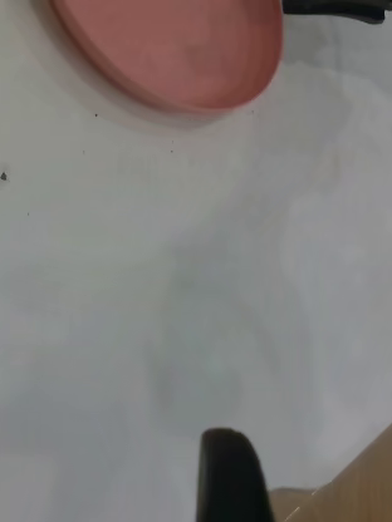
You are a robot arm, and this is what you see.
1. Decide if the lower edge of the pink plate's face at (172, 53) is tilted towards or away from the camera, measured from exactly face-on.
Towards the camera
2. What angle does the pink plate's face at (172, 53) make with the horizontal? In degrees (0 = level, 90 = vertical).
2 degrees
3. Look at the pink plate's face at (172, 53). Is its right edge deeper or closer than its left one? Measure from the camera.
Deeper
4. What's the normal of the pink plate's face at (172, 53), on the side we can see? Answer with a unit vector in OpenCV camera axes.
[0.61, -0.31, -0.73]
